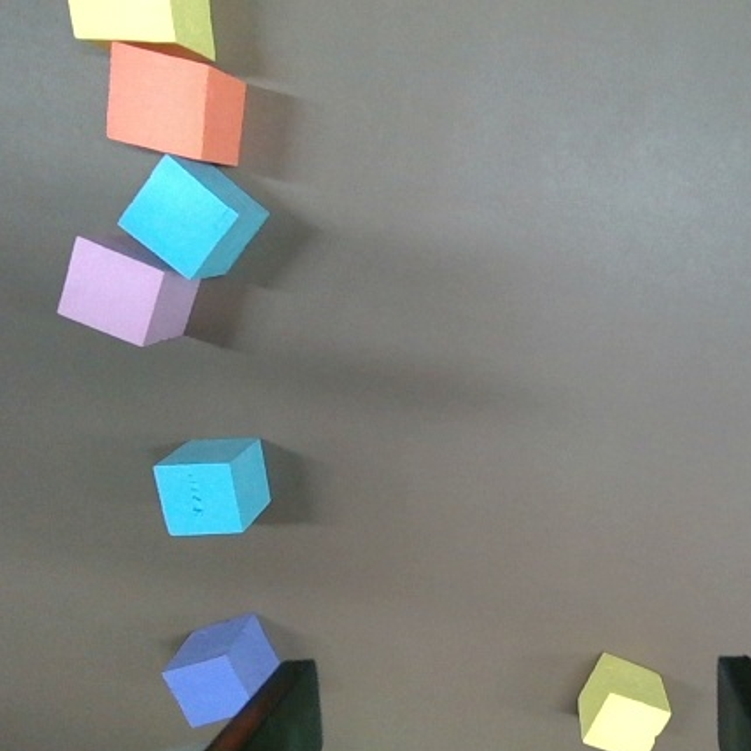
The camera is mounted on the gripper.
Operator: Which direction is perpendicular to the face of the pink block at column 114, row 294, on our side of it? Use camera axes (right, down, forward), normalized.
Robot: [-0.22, 0.23, -0.95]
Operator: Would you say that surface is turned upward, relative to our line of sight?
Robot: No
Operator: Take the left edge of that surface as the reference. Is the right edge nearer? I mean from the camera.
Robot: Yes
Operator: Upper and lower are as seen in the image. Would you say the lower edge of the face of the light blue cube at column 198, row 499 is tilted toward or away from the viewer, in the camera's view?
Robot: Away
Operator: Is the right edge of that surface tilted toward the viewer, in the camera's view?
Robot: Yes
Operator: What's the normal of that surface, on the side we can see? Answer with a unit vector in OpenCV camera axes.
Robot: [-0.22, 0.21, -0.95]
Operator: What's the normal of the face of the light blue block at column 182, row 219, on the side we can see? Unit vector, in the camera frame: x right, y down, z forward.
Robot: [-0.22, 0.23, -0.95]
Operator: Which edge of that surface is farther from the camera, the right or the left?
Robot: Left
